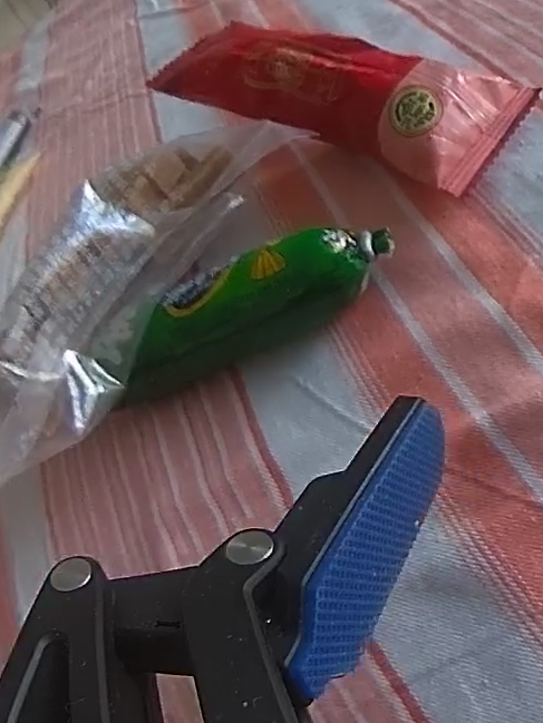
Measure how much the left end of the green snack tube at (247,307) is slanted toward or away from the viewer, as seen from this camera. 25° away
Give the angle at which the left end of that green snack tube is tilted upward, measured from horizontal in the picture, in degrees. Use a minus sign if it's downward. -28
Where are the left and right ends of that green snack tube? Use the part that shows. (111,383) and (389,234)
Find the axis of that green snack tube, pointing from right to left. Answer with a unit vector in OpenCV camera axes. (-0.82, 0.40, 0.41)
